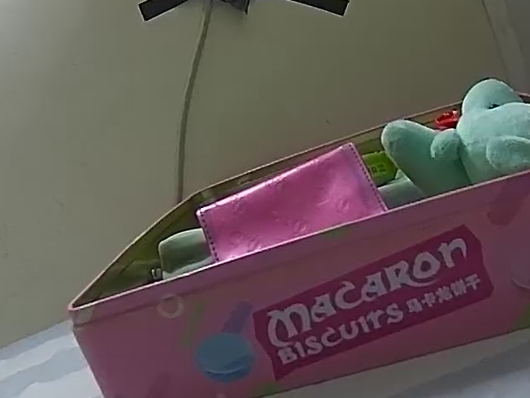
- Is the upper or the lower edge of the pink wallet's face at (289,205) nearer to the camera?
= Lower
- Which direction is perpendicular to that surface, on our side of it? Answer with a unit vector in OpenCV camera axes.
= (-0.24, -0.50, -0.83)
